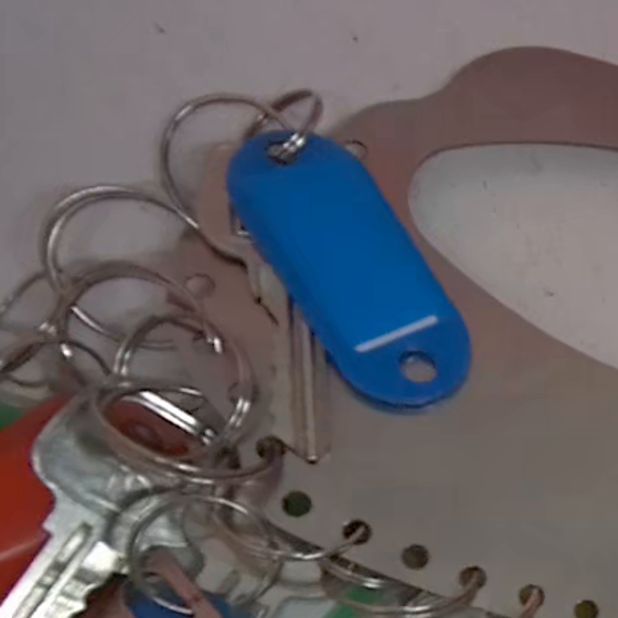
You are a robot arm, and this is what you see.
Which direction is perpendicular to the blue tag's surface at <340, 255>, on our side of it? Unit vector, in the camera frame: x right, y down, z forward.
[-0.08, -0.45, -0.89]
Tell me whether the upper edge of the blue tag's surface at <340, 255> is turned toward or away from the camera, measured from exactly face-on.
Away
